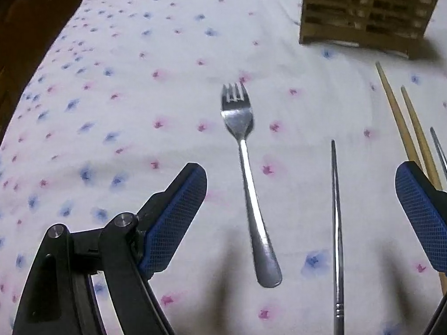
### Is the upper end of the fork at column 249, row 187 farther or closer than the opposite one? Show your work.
Ends: upper column 233, row 83; lower column 271, row 288
Axis, lower to upper (right, down, forward): [-0.09, -0.88, 0.48]
Result: Farther.

